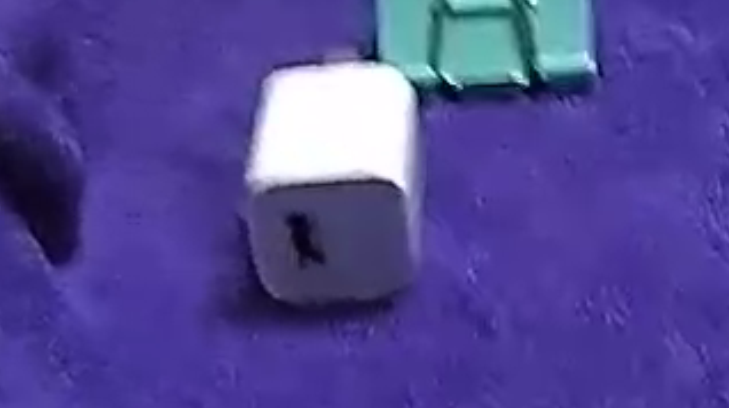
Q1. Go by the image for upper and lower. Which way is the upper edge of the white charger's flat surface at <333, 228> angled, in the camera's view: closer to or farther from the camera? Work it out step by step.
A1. Normal (right, down, forward): (-0.07, 0.59, -0.81)
Result: Closer to the camera.

